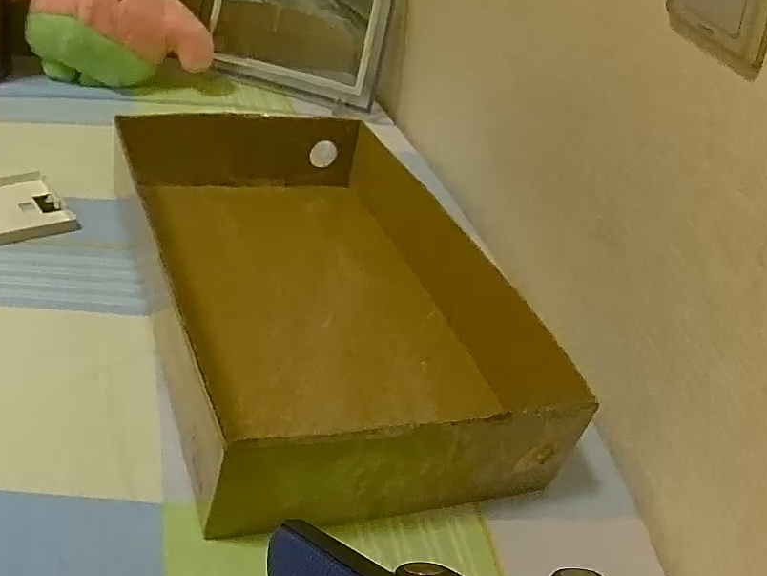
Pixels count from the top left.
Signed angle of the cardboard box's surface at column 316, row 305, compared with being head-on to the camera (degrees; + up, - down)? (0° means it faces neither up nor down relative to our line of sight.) 53
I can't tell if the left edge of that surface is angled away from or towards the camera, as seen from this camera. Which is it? towards
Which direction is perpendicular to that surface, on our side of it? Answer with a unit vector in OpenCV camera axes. x=0.26, y=-0.80, z=-0.54
